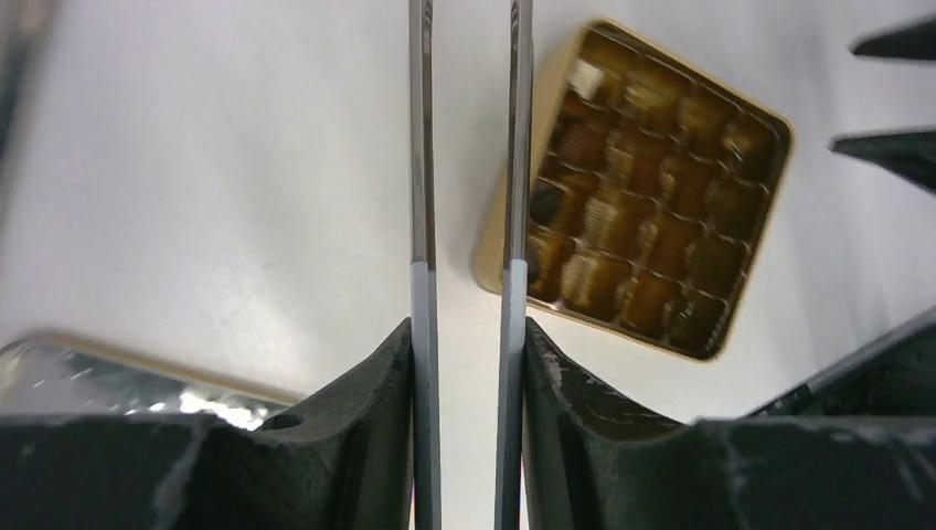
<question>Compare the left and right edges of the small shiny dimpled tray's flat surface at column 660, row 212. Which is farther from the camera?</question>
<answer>The right edge</answer>
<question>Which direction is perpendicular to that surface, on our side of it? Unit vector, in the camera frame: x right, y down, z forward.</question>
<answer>x=0.11, y=0.02, z=-0.99</answer>
